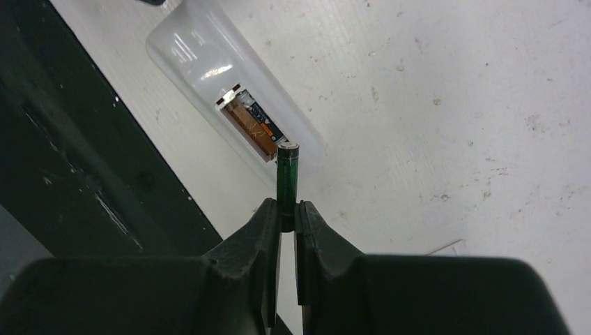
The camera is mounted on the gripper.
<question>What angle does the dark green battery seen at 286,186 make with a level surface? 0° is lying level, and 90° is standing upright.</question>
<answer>4°.</answer>
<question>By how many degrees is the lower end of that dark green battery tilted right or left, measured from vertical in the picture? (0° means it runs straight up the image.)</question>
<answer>1° left.</answer>
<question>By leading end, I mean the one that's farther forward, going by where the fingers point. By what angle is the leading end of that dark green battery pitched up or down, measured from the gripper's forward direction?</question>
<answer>58° up.</answer>
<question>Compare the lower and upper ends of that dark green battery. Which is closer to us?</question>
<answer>Upper.</answer>
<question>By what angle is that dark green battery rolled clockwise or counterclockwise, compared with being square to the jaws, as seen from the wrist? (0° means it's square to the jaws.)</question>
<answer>1° clockwise.</answer>
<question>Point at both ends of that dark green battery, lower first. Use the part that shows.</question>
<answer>285,232 and 287,141</answer>
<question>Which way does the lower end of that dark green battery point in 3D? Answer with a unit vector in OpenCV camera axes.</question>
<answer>[-0.03, 0.95, 0.31]</answer>
